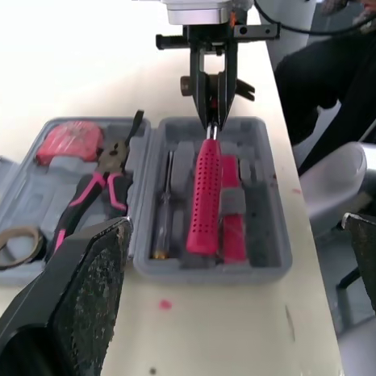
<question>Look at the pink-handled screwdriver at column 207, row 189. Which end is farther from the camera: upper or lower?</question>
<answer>upper</answer>
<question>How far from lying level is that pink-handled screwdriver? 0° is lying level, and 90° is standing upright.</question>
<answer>6°</answer>
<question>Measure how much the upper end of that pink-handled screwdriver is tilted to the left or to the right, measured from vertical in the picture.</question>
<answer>right by 4°</answer>
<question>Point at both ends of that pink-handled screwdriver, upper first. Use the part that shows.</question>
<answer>column 212, row 124 and column 201, row 254</answer>
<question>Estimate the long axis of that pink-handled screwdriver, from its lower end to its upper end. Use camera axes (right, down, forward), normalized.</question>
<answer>(0.10, -0.85, 0.52)</answer>
